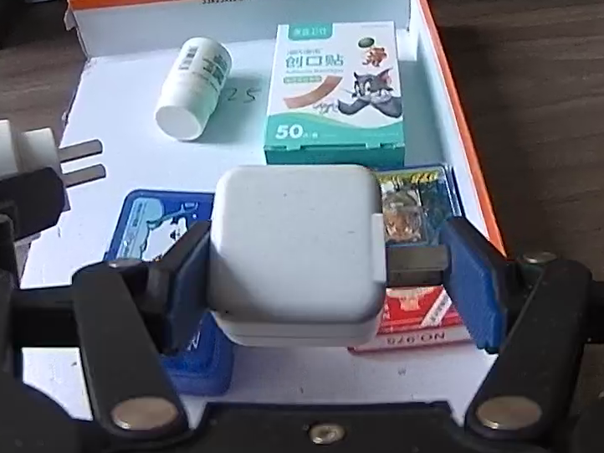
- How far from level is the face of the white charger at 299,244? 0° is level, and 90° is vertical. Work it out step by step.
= Normal (right, down, forward): (-0.06, -0.41, -0.91)
Up: (-0.10, -0.57, -0.81)
Result: 11 deg
